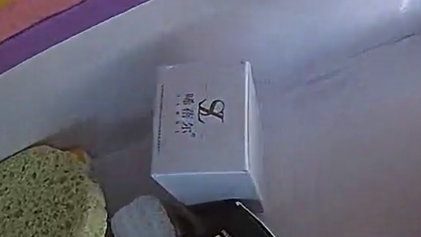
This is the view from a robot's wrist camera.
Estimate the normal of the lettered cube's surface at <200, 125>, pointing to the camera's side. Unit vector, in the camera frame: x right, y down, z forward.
x=-0.17, y=-0.34, z=-0.92

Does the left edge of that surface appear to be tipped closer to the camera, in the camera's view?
no

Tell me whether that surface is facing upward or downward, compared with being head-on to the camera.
up

